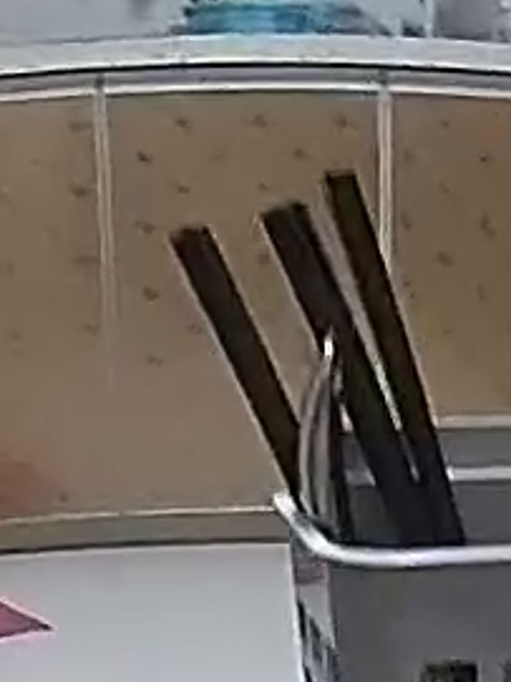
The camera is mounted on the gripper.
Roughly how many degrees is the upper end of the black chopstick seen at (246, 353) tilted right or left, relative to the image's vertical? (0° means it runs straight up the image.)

25 degrees left

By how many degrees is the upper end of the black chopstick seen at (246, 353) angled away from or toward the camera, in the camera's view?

14 degrees away

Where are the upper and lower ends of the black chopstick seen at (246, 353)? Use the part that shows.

(185, 226) and (304, 483)

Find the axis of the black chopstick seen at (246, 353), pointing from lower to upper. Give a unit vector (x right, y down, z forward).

[-0.37, -0.90, 0.24]

